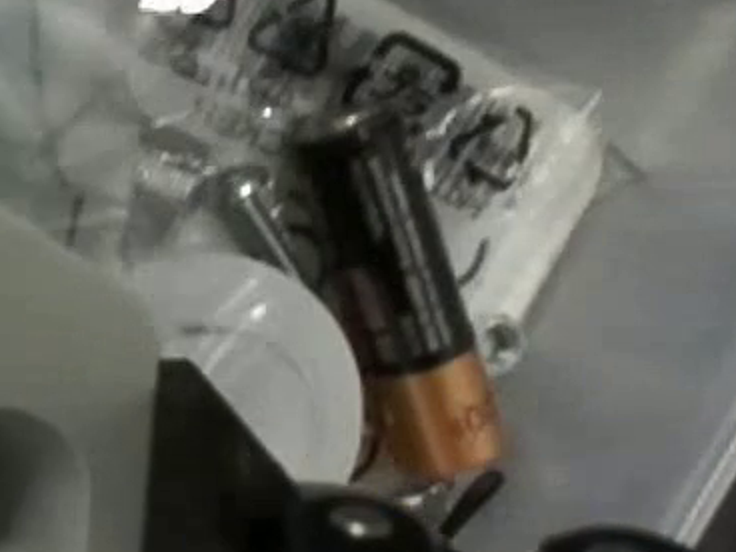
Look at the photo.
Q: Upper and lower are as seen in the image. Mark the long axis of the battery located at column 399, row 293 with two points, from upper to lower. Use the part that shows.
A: column 342, row 113 and column 458, row 477
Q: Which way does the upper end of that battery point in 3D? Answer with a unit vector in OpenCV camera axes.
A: x=-0.28, y=-0.92, z=-0.26
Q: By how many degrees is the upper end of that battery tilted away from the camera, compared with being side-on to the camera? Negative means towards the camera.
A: -16
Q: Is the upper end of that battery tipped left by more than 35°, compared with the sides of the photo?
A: no
